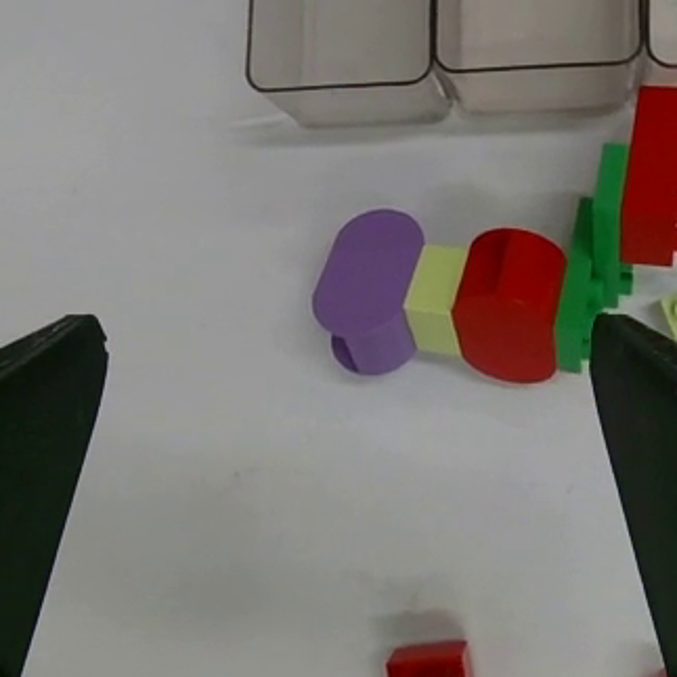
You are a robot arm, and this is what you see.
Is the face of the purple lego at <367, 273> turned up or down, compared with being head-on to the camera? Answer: Up
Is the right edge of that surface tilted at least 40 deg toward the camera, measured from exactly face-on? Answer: No
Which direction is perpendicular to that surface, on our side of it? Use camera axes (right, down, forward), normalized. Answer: [-0.26, -0.48, -0.83]
